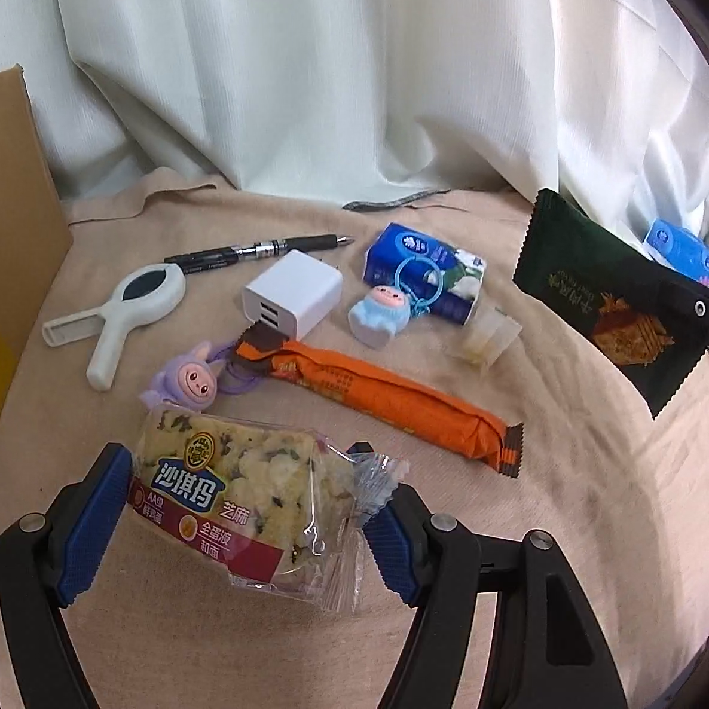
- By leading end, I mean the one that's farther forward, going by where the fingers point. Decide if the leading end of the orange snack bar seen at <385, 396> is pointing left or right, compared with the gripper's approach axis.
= left
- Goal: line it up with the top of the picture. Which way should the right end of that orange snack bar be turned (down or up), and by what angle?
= turn it up by 22 deg
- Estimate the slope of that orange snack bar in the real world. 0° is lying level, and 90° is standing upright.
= 0 deg
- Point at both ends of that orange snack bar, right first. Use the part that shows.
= <527, 453> and <239, 339>
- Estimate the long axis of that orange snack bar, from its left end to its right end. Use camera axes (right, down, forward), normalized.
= (0.93, 0.35, -0.09)
